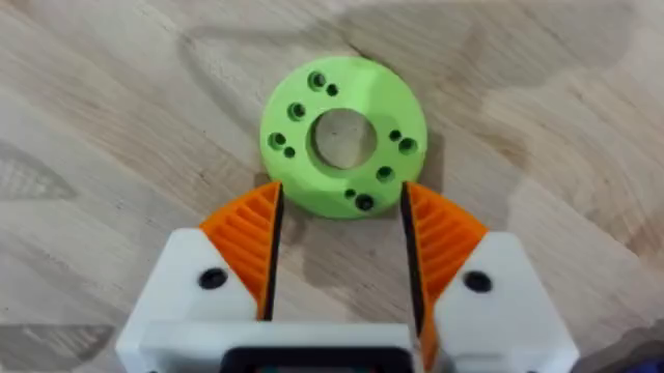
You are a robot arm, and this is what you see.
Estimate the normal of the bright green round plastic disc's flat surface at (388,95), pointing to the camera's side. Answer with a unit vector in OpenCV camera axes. x=-0.09, y=0.28, z=-0.96
